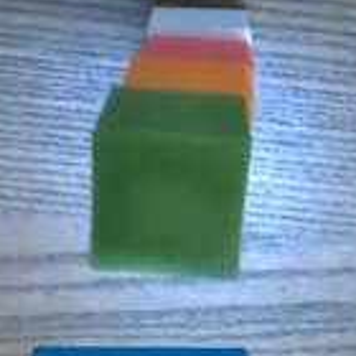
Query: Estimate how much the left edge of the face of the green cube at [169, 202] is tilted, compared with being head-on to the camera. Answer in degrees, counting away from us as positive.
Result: 2
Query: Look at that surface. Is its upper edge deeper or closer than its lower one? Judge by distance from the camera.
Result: Closer.
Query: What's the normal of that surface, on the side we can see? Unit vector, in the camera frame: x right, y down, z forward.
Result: x=-0.02, y=0.34, z=-0.94
